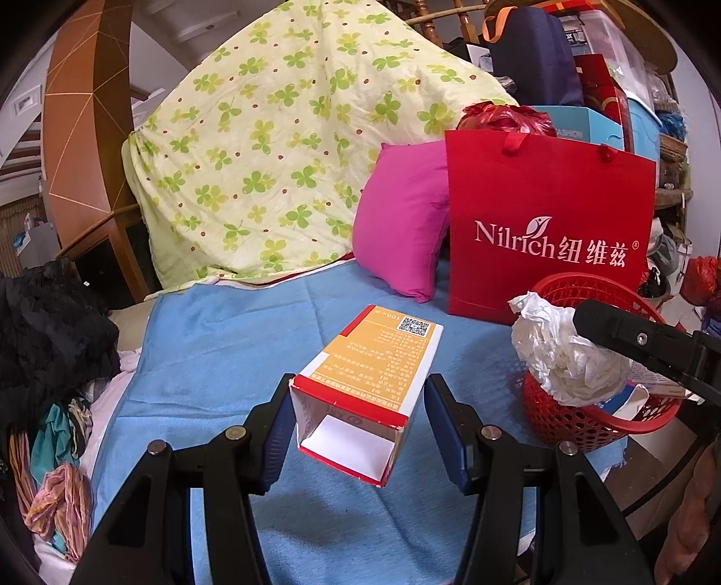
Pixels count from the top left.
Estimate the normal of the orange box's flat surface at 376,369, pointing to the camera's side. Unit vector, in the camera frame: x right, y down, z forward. [0.10, -0.88, -0.46]
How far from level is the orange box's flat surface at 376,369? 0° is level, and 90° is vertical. 17°
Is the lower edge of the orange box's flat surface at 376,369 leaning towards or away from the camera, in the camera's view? Towards
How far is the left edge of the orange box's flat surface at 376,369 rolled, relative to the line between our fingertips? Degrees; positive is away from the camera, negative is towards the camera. -5
